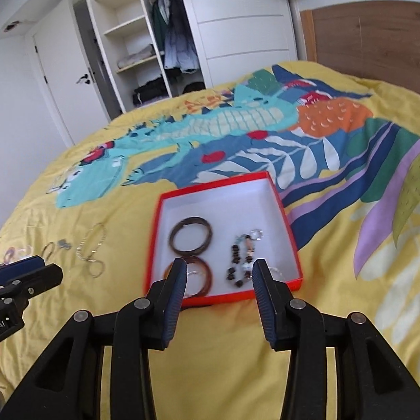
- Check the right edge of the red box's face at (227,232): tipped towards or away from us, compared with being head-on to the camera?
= Towards.
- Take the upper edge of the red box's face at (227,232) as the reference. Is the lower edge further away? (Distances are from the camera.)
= No.
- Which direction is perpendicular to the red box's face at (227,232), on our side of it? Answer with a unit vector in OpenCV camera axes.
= [-0.25, -0.67, -0.70]
